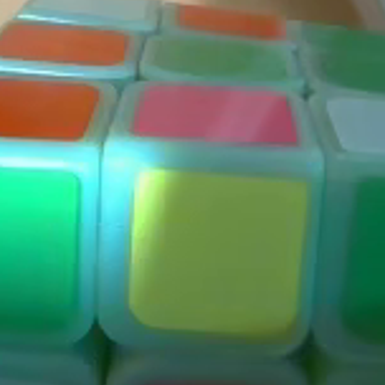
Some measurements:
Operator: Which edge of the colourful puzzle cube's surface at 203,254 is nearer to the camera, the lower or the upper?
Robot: The upper edge.
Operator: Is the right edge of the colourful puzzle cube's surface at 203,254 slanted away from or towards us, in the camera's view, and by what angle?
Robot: Away from us by 3 degrees.
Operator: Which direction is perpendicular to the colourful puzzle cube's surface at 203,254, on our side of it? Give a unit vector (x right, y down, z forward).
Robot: [0.03, 0.41, -0.91]
